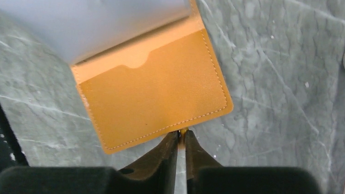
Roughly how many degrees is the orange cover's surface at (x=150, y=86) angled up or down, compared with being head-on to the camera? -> 0 deg
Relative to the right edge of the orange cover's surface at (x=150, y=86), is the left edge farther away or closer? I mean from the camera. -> farther away
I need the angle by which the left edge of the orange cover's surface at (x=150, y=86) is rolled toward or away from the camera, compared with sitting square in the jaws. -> 6 deg away from the camera
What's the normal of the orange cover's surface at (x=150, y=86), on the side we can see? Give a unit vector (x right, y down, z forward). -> [-0.19, 0.05, -0.98]
